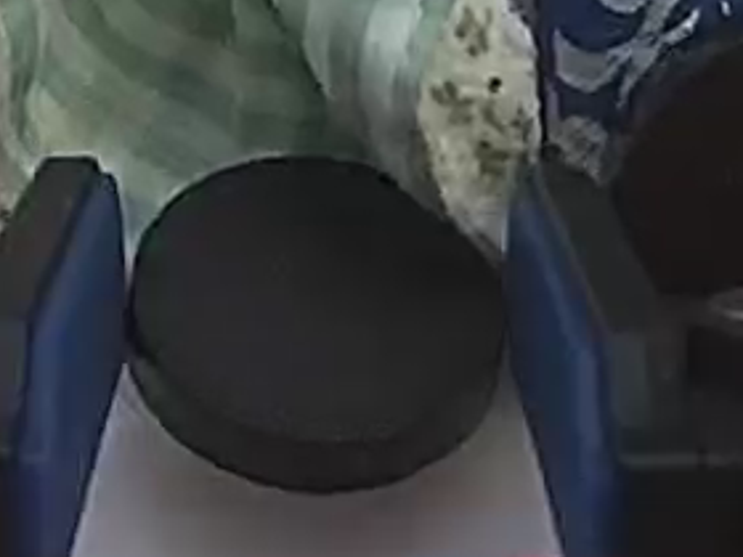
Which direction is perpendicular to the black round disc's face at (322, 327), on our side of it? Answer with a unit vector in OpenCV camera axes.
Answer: (0.04, -0.82, -0.57)
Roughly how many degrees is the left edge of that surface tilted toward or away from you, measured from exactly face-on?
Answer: Toward me by 2 degrees.
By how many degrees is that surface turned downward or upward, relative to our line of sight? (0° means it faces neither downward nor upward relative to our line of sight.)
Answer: Upward by 54 degrees.
